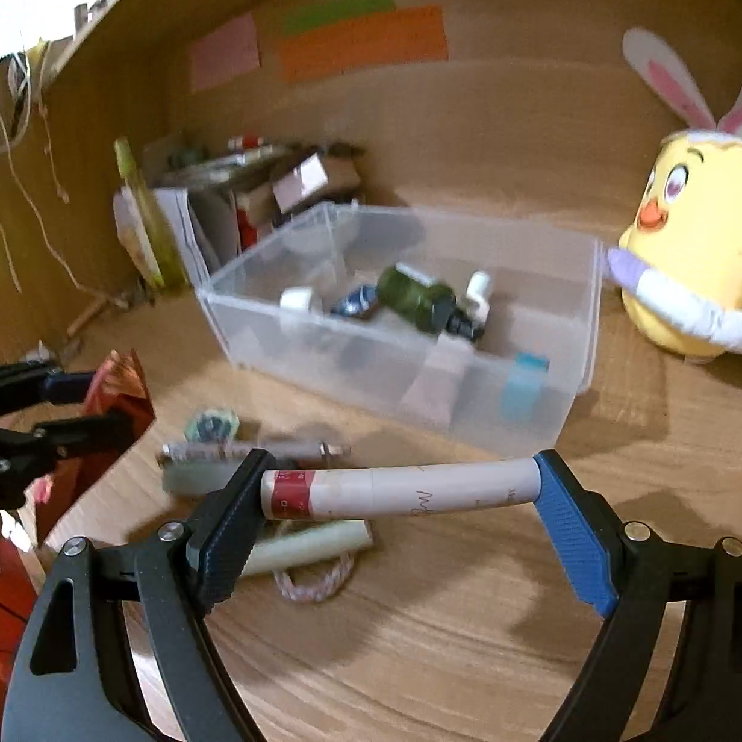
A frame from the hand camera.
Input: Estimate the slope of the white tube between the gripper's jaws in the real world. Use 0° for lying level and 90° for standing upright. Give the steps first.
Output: Ends: left (260,495); right (540,476)
Axis, right to left (right, down, forward): [-1.00, 0.04, -0.01]
Up: [-0.17, -0.71, -0.68]
Result: 8 degrees.
